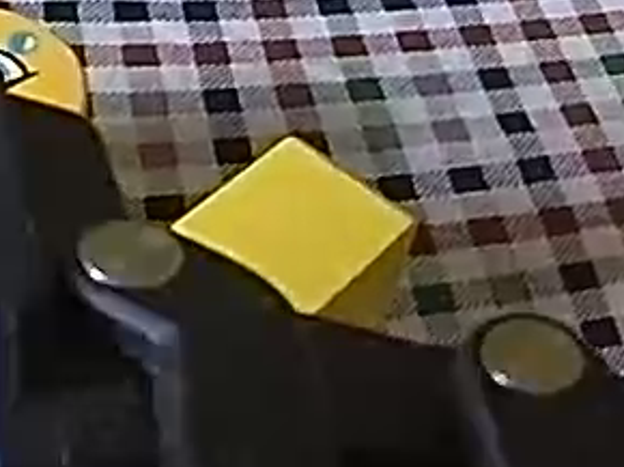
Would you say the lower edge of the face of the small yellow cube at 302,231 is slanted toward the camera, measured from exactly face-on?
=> Yes
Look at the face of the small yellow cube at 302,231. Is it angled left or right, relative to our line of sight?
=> Right
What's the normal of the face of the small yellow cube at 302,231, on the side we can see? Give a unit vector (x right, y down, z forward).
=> [0.17, -0.65, -0.74]
